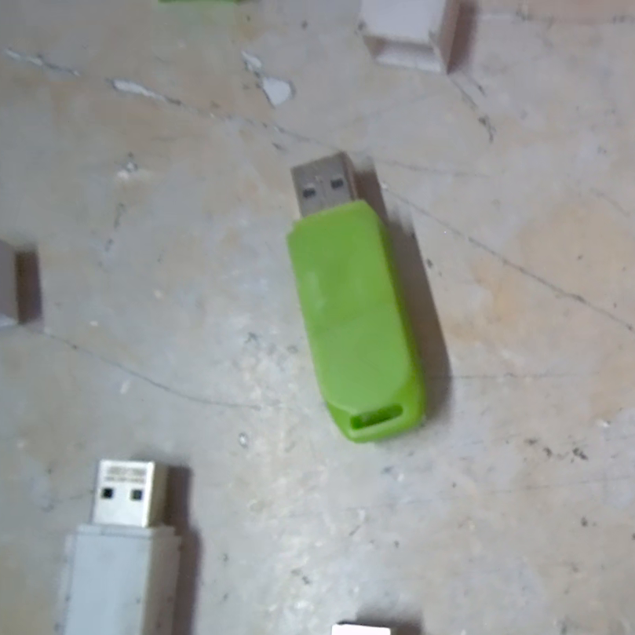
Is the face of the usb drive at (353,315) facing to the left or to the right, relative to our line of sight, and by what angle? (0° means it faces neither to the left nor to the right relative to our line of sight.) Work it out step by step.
Normal (right, down, forward): x=-0.44, y=-0.32, z=-0.84
Result: left by 25 degrees

